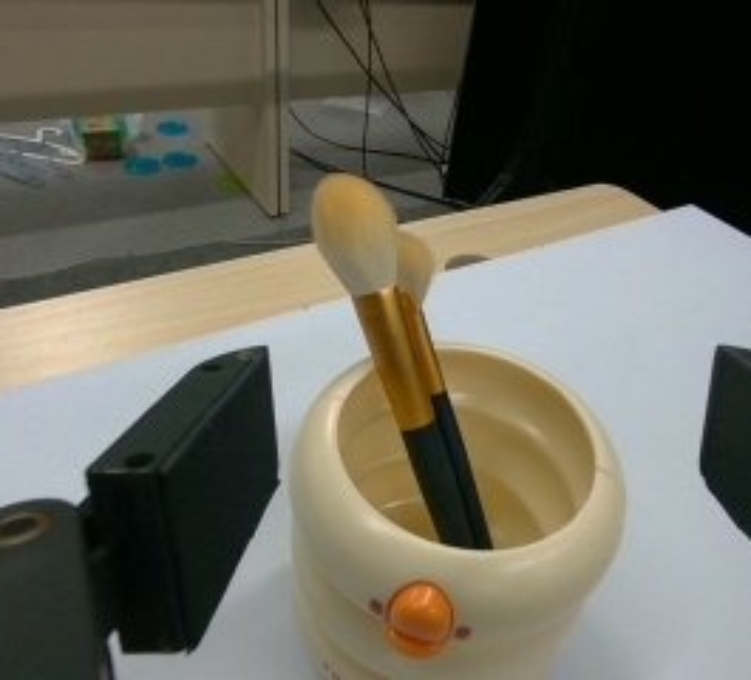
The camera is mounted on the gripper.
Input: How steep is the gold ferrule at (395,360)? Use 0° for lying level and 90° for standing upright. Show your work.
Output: Ends: upper (373,292); lower (417,428)
Axis, lower to upper (right, down, forward): [-0.30, -0.95, -0.05]
Up: [0.08, -0.76, -0.64]
Result: 47 degrees
